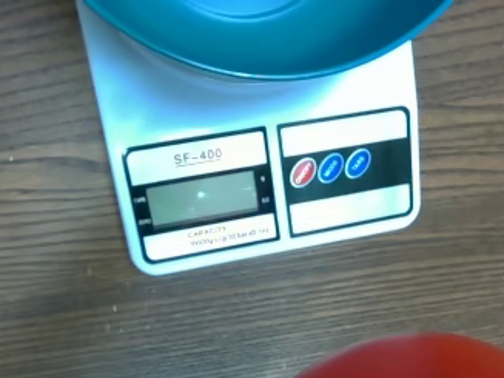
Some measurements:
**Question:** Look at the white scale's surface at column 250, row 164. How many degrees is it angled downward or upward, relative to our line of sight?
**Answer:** 4° downward.

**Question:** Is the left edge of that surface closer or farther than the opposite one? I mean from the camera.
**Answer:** Closer.

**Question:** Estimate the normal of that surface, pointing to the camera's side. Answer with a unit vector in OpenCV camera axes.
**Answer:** [0.19, 0.11, -0.98]

